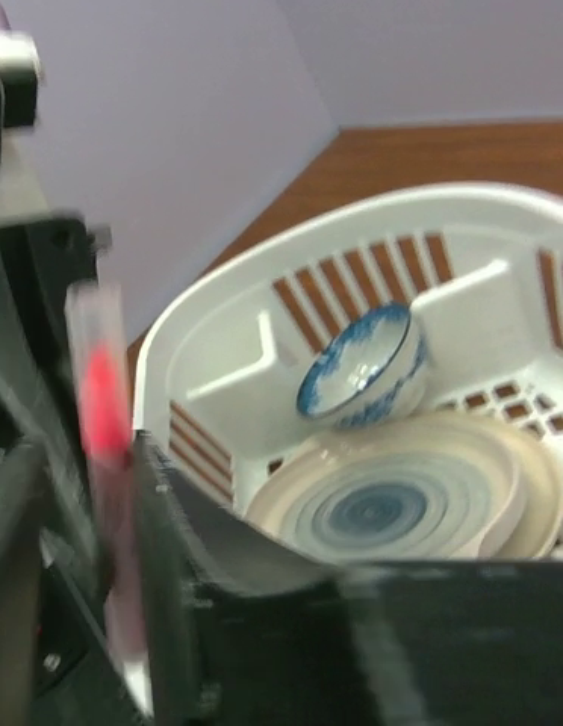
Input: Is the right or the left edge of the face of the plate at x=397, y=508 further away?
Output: The left edge.
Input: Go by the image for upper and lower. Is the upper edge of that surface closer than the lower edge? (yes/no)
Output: No.
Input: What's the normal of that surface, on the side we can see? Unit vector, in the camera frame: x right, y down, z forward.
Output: (-0.42, -0.84, -0.34)
